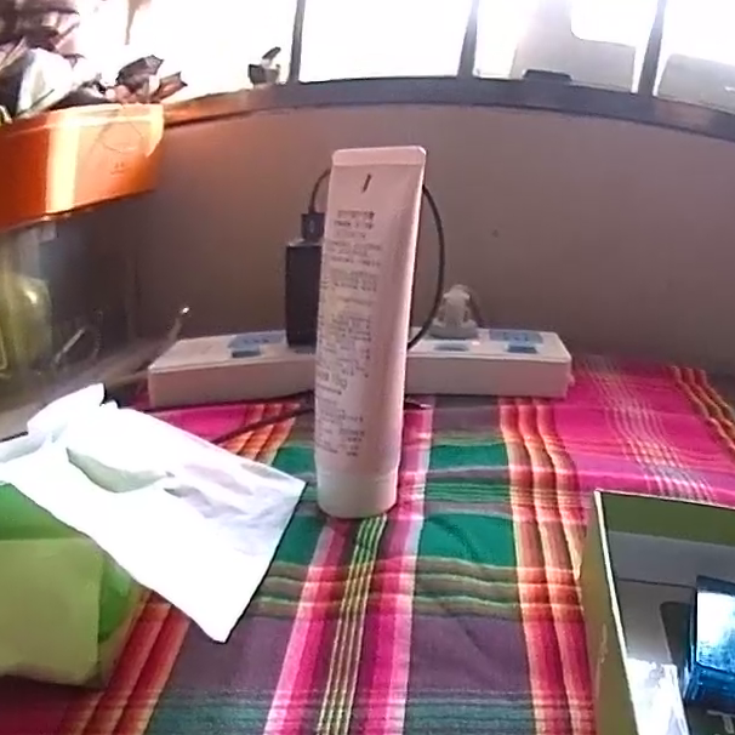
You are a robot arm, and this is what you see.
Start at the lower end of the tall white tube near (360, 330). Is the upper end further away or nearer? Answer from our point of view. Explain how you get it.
Ends: upper (376, 146); lower (356, 517)
Axis, lower to upper (right, down, forward): (0.01, -0.98, -0.20)
Result: Nearer.
